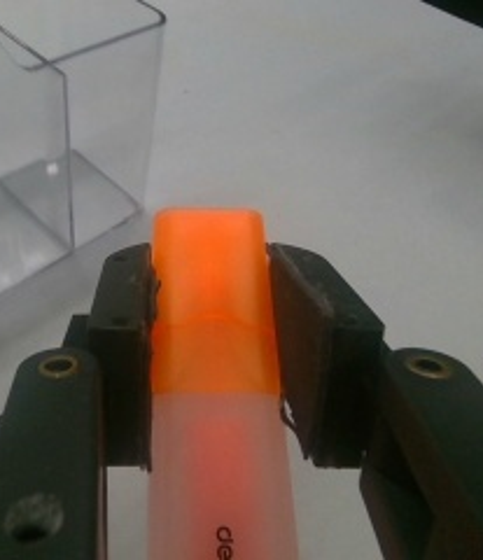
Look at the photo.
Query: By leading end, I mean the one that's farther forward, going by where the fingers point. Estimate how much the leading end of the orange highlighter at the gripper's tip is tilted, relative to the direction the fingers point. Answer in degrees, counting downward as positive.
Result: -37
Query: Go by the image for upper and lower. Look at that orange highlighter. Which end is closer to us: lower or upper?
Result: Lower.
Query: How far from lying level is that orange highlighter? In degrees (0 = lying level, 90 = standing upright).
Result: 3°.
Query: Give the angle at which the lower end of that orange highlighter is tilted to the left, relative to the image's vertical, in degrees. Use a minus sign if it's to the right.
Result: -3
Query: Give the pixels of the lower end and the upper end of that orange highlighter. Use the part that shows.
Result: (225,559) and (204,208)
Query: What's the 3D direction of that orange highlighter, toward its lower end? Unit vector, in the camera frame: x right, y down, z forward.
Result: x=0.08, y=0.82, z=-0.57
